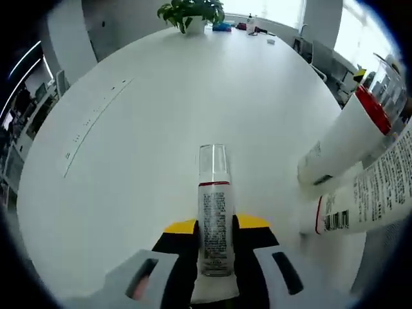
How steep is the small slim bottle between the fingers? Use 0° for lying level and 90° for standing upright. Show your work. Ends: upper 214,144; lower 215,276
Axis, lower to upper (right, down, forward): [0.01, -0.88, 0.48]
Up: [-0.02, -0.49, -0.87]
Result: 1 degree
